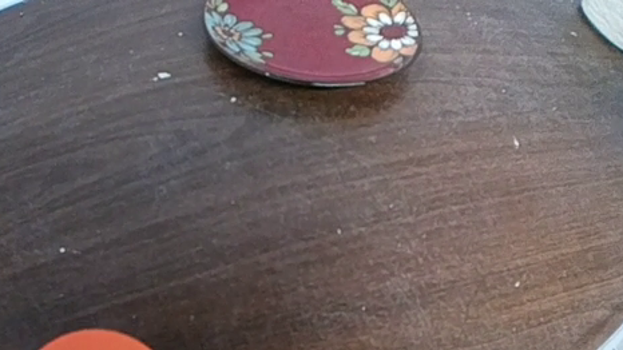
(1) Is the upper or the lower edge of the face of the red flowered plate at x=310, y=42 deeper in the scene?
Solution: Upper.
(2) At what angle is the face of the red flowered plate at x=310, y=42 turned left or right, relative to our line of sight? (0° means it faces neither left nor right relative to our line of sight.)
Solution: Right by 10 deg.
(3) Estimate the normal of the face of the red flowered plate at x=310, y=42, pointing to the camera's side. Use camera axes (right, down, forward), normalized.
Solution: [0.13, -0.57, -0.81]
